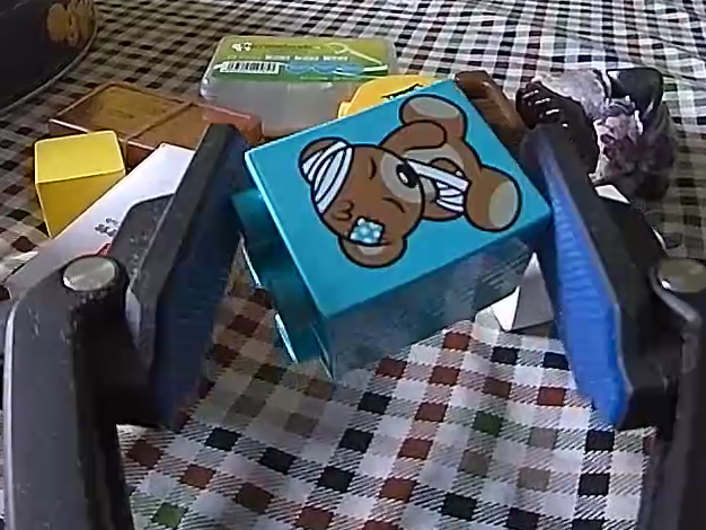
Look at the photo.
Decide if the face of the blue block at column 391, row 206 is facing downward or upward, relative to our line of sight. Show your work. Normal (right, down, forward): x=0.01, y=-0.45, z=-0.89
Result: Upward
